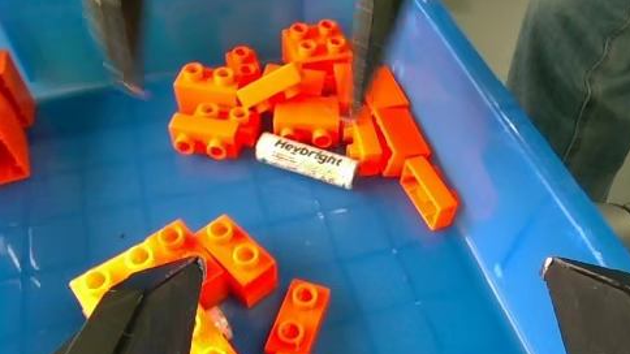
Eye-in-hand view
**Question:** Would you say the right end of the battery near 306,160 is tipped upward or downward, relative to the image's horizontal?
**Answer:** down

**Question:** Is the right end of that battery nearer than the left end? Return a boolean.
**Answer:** true

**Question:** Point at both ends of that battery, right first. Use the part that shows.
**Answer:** 355,176 and 256,144

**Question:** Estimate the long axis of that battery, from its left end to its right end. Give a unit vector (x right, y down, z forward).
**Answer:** [0.91, 0.30, -0.27]

